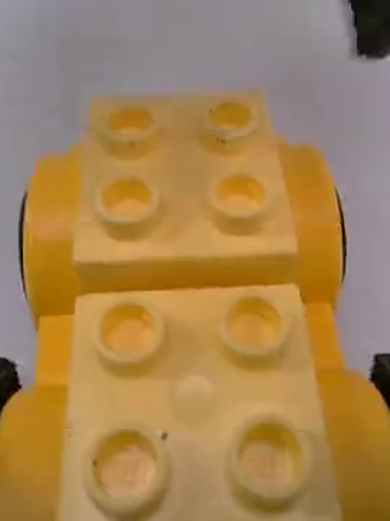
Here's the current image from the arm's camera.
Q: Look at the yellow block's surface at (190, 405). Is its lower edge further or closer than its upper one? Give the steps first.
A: Normal (right, down, forward): x=0.01, y=-0.51, z=-0.86
Result: Closer
